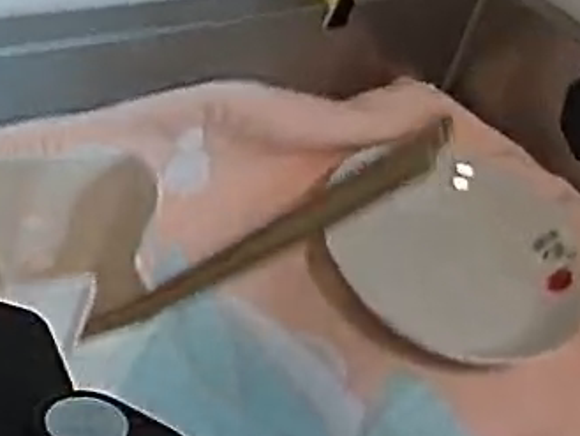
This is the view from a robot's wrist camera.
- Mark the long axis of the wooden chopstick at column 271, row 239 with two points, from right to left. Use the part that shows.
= column 455, row 131 and column 81, row 336
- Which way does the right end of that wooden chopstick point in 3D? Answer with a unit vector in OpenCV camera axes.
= [0.80, -0.42, -0.44]
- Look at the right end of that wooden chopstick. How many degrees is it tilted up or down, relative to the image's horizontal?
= Up by 29 degrees
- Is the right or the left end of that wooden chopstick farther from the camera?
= Left
